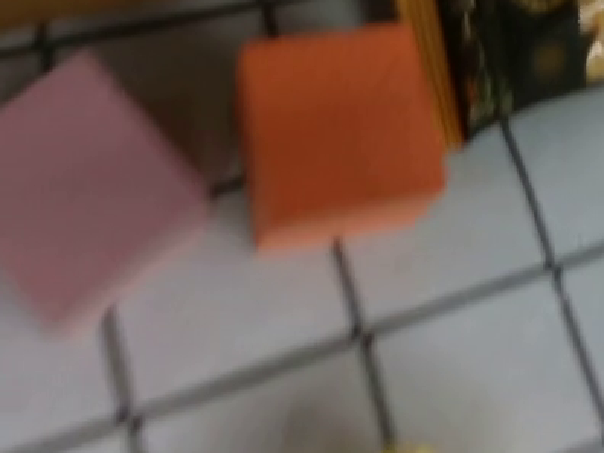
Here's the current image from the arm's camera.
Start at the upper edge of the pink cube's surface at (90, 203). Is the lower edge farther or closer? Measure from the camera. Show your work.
Normal (right, down, forward): x=0.27, y=0.36, z=-0.89
Result: Farther.
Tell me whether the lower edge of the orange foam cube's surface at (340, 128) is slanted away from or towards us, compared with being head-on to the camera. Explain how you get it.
Normal (right, down, forward): x=0.08, y=-0.17, z=-0.98
Result: Towards.
